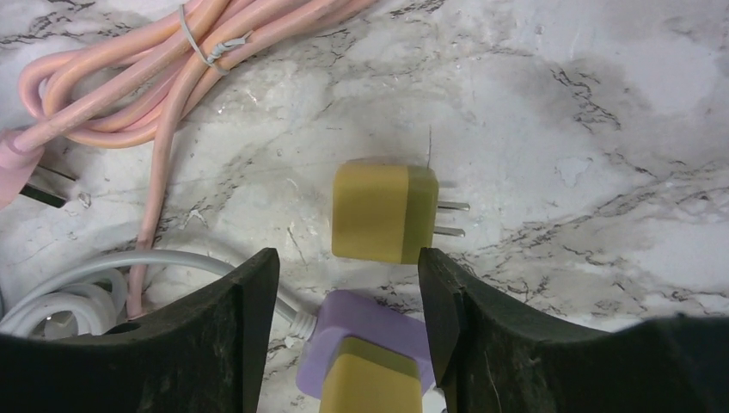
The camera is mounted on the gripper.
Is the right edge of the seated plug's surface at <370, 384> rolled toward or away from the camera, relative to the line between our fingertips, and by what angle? 20° away from the camera.
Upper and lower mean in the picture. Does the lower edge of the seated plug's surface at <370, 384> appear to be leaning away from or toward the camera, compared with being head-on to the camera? Toward the camera.
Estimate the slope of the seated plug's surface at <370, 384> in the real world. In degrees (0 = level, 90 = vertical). 85°.
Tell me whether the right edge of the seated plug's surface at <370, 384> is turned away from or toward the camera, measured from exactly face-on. Away from the camera.
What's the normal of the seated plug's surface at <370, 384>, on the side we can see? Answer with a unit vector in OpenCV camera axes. [0.34, -0.83, -0.43]
